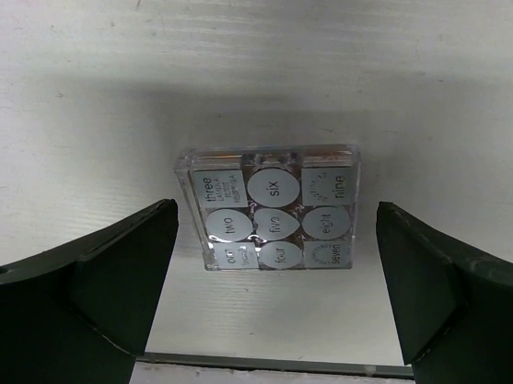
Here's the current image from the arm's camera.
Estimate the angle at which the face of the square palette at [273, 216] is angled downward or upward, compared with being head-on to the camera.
down by 47 degrees
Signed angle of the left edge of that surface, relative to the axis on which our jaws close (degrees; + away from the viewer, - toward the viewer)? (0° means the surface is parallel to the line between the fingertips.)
0
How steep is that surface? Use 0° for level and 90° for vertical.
2 degrees
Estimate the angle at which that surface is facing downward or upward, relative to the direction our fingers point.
up by 11 degrees
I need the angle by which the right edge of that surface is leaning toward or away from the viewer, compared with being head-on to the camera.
toward by 3 degrees
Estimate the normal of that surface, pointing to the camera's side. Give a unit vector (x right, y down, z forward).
(-0.07, 0.68, -0.73)
